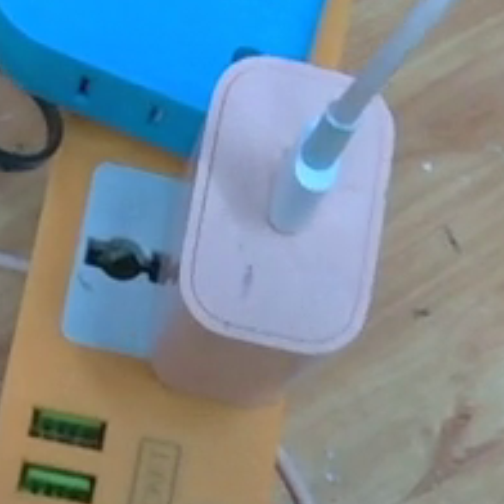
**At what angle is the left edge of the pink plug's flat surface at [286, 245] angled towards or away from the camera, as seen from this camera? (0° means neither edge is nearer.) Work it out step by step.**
Normal (right, down, forward): x=0.20, y=-0.29, z=-0.94
Result: 14° towards

